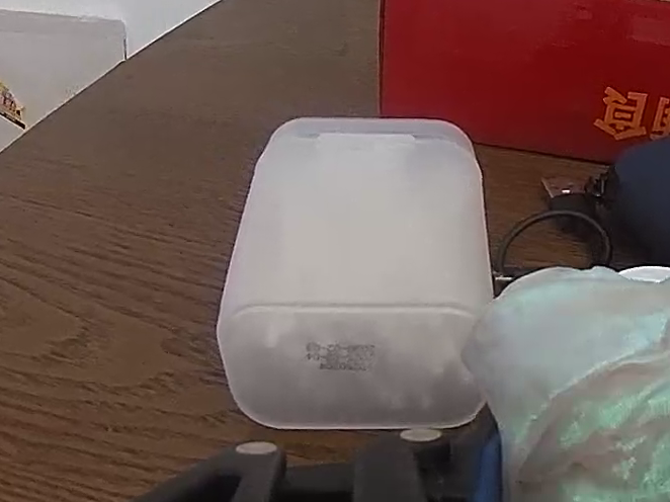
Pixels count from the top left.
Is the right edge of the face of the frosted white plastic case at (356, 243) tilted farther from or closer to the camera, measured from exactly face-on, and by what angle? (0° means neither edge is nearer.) farther from the camera by 3 degrees
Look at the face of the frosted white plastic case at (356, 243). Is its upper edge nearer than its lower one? no
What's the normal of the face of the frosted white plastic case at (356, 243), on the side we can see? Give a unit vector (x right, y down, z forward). x=0.01, y=-0.76, z=-0.65
